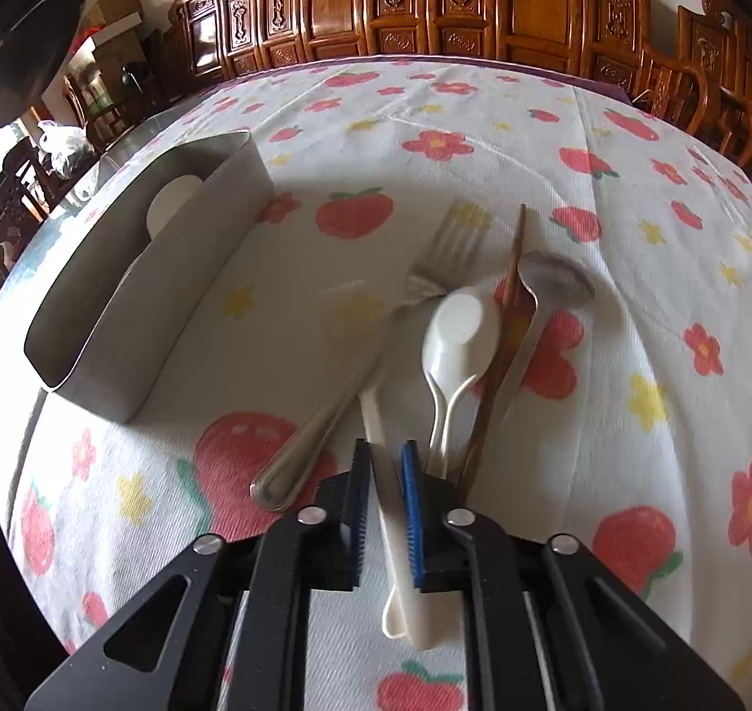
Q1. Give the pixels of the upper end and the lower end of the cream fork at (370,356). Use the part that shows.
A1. (483,207) and (261,508)

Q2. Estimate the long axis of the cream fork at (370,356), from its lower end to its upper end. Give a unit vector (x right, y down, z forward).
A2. (0.56, -0.77, 0.31)

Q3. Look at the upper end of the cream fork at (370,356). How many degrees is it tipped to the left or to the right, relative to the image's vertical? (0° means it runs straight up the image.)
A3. 36 degrees to the right

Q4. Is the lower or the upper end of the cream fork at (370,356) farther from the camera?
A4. the upper end

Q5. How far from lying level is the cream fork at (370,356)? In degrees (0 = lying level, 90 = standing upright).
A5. 0 degrees

